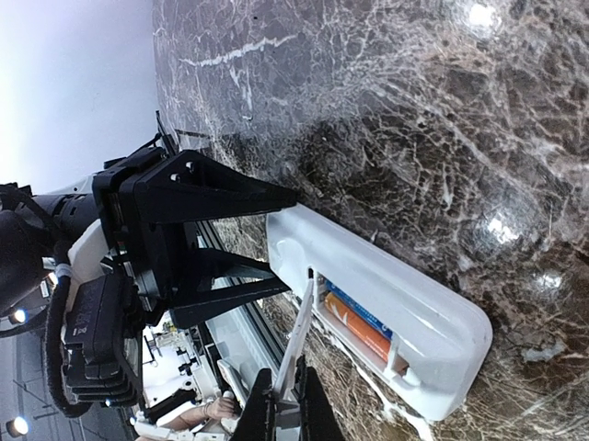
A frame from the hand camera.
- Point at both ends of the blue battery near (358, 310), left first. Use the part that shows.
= (325, 282) and (392, 337)
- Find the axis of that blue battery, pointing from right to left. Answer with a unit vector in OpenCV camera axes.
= (-0.44, -0.28, 0.85)
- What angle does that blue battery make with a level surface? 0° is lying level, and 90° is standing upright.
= 4 deg
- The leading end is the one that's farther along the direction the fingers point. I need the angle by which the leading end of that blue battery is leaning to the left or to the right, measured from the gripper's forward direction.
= to the left by 25 deg
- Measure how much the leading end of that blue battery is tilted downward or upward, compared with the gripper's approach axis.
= downward by 7 deg
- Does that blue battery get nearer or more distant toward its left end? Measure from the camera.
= more distant
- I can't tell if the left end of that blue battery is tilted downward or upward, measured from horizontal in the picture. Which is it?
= upward
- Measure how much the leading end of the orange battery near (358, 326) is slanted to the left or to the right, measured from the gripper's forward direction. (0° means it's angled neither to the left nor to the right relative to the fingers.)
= to the left by 26 deg
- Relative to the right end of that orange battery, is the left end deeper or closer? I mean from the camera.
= deeper
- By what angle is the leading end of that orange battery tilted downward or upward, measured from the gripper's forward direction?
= downward by 6 deg
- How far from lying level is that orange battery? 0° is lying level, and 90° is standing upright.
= 4 deg
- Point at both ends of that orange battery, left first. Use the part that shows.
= (325, 296) and (391, 355)
